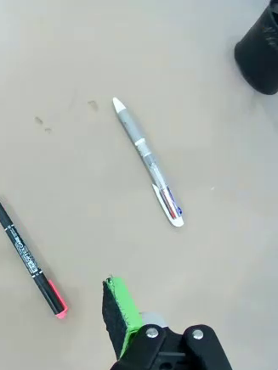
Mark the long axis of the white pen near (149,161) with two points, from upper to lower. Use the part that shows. (114,97) and (179,227)
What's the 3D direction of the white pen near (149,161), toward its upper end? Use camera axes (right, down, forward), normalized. x=-0.44, y=-0.90, z=0.01
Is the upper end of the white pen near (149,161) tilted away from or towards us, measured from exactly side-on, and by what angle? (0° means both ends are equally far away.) 4 degrees away from us.
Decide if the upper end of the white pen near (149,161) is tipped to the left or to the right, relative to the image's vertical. To the left.
